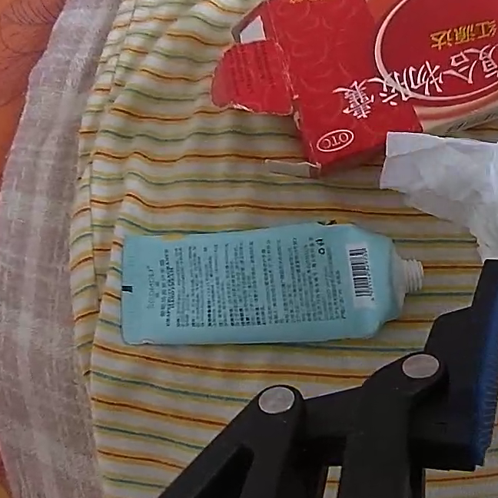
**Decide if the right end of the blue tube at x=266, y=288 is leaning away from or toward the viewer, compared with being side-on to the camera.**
Toward

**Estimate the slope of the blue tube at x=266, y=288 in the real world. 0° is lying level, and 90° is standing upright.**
6 degrees

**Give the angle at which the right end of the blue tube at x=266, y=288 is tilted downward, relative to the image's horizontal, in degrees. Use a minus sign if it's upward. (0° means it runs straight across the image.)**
-4

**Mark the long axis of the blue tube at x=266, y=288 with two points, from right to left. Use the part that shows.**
x=420, y=274 and x=115, y=293

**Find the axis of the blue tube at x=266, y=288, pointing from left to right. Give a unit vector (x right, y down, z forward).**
x=0.93, y=-0.09, z=-0.35

